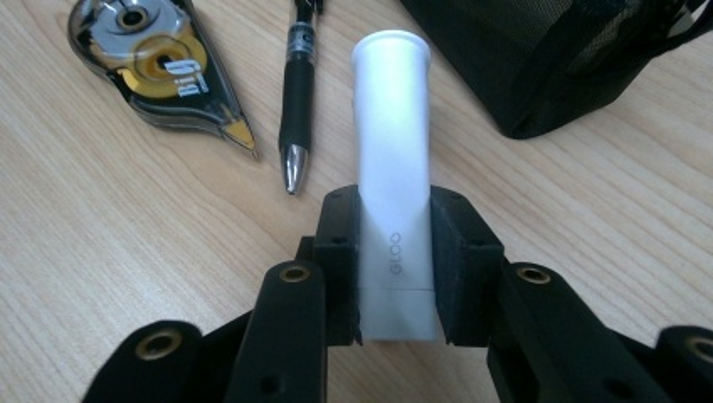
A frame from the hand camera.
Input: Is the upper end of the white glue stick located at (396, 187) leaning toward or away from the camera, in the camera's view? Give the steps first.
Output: Ends: upper (394, 30); lower (397, 340)
Axis, lower to upper (right, down, forward): x=0.01, y=-0.98, z=0.20
Result: away
